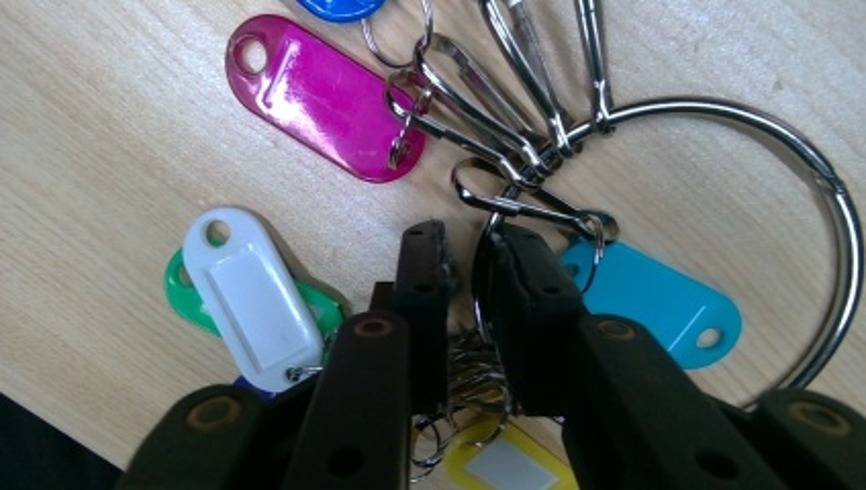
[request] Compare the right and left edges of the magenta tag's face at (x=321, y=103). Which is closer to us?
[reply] Right
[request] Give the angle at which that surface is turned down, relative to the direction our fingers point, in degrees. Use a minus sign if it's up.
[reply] 0
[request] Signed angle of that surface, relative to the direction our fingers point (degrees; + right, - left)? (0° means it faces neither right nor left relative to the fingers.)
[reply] -5
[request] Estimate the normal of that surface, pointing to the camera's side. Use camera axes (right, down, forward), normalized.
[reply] (-0.09, 0.31, -0.95)
